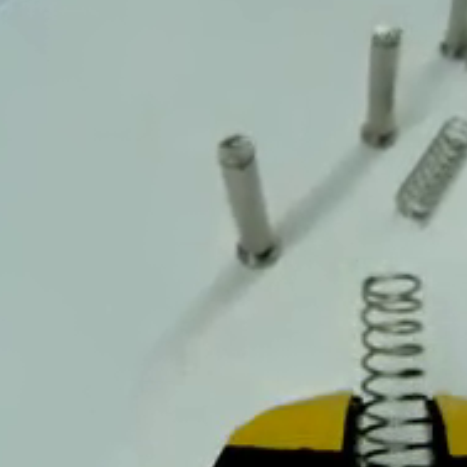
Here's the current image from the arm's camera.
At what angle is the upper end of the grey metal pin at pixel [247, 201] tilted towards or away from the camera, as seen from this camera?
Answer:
towards by 54°
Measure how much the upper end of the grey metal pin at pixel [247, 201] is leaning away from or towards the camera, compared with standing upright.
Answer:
towards by 2°
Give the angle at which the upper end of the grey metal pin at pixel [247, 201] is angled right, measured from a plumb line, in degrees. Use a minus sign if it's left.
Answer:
-1
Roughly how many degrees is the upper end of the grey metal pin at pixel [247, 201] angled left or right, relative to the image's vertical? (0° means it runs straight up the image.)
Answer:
left by 13°
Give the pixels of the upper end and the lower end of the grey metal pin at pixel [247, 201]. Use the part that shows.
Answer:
[232, 135] and [263, 266]
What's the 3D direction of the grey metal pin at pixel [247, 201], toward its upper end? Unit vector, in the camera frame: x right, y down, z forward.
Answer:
(-0.16, -0.54, -0.82)
